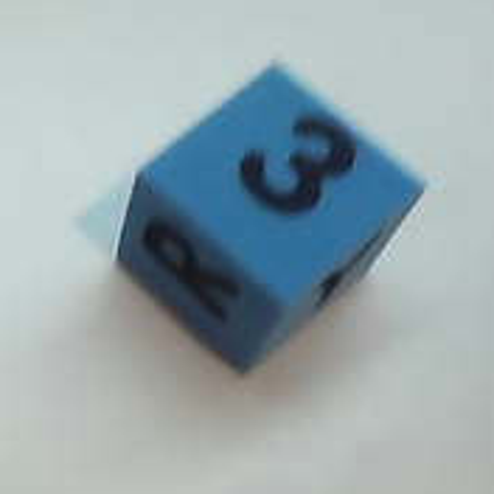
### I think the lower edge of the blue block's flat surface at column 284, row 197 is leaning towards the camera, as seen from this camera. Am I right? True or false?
true

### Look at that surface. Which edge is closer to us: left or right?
left

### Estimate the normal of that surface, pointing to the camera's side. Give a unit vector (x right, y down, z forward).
[0.20, -0.44, -0.88]

